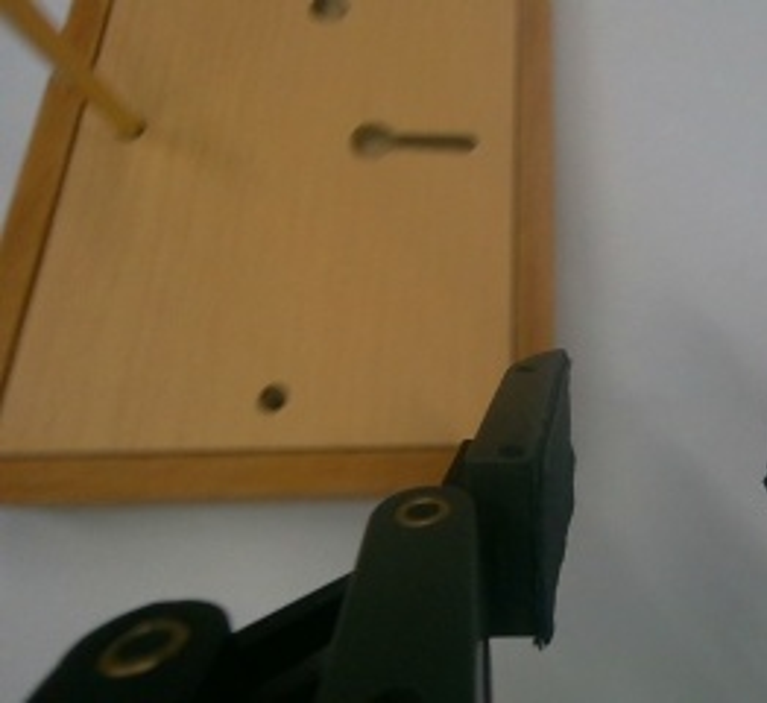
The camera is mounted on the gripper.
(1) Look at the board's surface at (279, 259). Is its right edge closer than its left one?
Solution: Yes.
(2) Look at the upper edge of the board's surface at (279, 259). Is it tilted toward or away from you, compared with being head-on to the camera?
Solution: Away from me.
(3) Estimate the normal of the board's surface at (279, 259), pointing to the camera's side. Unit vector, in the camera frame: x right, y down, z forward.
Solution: (-0.20, -0.30, -0.93)
